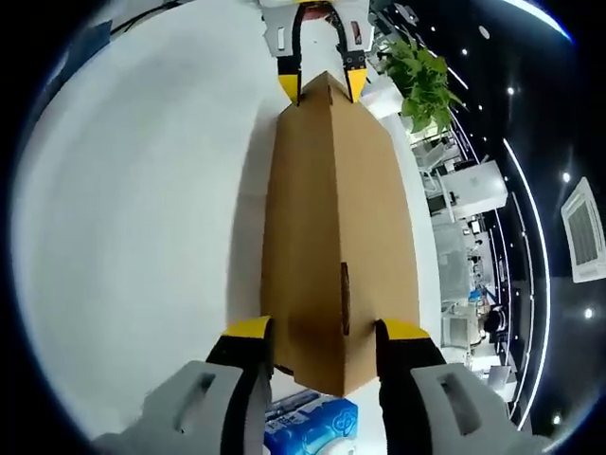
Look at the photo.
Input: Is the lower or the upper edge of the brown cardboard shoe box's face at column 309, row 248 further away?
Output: The upper edge.
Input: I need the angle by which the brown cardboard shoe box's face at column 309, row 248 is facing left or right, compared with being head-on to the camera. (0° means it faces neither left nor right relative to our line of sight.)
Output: Left by 47 deg.
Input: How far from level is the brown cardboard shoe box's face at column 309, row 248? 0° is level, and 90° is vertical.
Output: 89 deg.
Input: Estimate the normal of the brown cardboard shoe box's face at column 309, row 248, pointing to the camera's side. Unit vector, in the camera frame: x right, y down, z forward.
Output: [-0.73, -0.24, -0.63]
